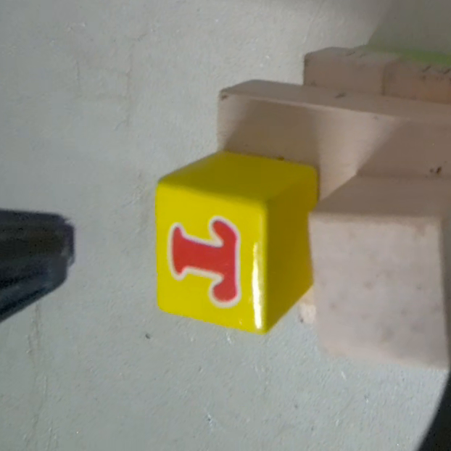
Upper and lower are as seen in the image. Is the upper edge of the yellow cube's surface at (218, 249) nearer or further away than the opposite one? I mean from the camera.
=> nearer
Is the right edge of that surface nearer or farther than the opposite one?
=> nearer
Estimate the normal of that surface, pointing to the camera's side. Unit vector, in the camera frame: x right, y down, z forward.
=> [-0.64, 0.38, -0.67]
